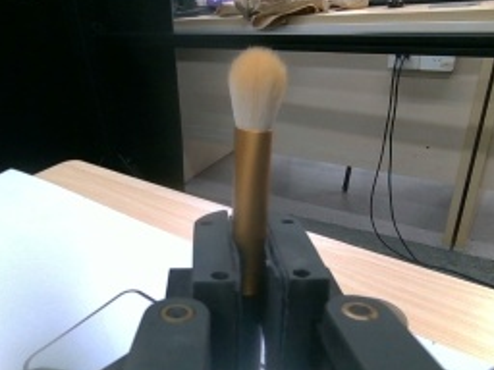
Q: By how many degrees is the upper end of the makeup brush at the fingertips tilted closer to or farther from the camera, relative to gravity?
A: 13 degrees farther from the camera
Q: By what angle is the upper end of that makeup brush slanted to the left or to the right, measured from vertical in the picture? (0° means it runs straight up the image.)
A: 3 degrees to the right
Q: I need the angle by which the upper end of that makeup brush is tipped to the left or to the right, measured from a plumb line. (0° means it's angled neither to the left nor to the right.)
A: 3 degrees to the right
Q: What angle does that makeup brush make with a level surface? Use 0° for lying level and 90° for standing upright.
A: 77 degrees
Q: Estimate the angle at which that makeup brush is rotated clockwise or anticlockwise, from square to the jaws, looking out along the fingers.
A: 0 degrees
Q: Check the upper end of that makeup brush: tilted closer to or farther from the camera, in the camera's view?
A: closer to the camera
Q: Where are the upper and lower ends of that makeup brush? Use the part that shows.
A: (258,49) and (247,296)
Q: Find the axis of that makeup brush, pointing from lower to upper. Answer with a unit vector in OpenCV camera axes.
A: (0.04, -0.97, -0.23)
